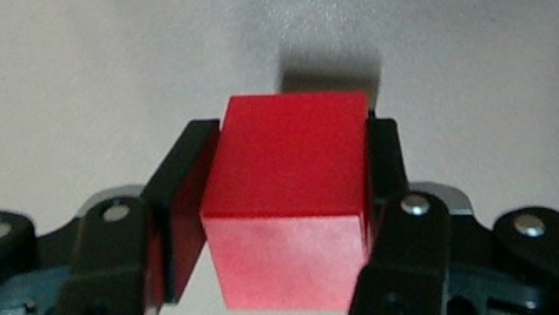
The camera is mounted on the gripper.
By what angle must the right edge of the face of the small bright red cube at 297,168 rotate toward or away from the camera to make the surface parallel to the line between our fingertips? Turn it away from the camera by 1°.
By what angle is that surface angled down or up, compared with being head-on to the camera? Up by 43°.
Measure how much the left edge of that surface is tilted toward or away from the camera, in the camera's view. Away by 5°.
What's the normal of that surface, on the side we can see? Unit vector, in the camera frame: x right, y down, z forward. x=-0.07, y=-0.69, z=-0.72
